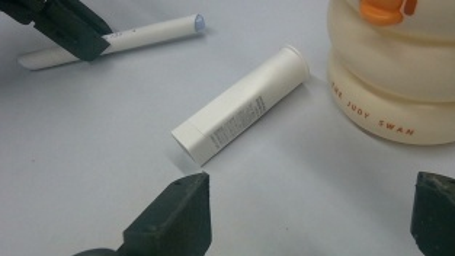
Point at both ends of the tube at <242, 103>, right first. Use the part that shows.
<303, 58> and <182, 148>
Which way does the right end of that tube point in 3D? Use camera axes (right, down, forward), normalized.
(0.78, -0.59, 0.19)
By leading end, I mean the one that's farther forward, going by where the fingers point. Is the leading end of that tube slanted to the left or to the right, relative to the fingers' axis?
Right
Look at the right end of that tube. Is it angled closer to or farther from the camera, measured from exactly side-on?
Farther
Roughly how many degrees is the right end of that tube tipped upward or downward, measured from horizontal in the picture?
36° up
